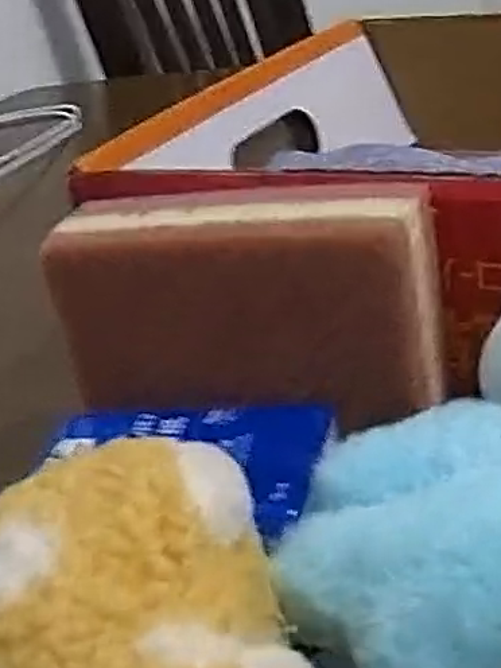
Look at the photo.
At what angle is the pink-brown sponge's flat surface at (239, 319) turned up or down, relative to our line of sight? 25 degrees down.
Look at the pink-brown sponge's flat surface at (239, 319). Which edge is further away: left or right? Left.
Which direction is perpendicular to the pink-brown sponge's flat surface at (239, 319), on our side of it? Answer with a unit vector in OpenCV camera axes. x=-0.37, y=0.40, z=-0.84
